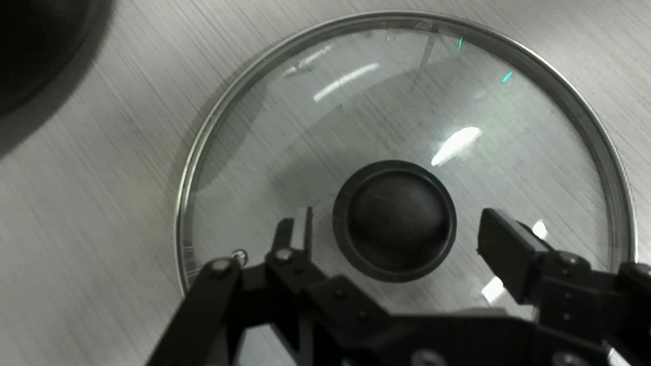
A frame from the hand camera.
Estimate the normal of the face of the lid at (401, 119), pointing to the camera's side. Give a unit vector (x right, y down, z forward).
[-0.13, -0.12, -0.98]
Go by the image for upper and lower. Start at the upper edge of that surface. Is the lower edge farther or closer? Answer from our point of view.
closer
